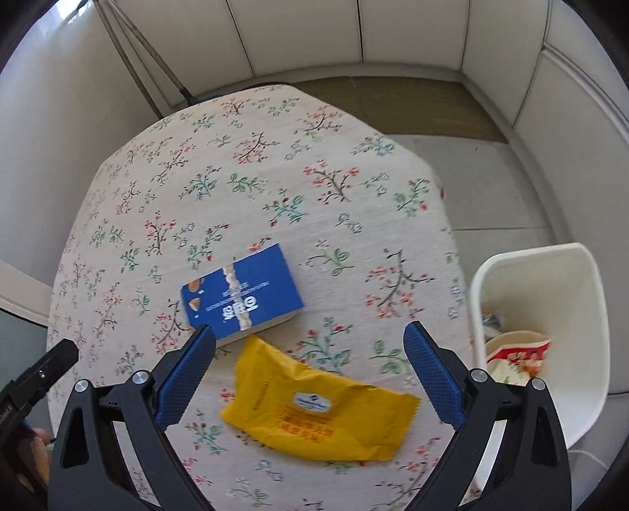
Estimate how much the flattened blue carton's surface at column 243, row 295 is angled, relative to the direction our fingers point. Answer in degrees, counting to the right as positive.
-11
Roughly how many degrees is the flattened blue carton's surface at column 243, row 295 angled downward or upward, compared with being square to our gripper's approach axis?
39 deg upward.
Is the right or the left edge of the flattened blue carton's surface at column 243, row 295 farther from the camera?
The left edge.
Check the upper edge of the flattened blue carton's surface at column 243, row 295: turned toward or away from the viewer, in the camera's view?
Away from the viewer.
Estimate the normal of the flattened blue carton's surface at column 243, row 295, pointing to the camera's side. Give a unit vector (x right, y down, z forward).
[-0.13, -0.42, -0.90]
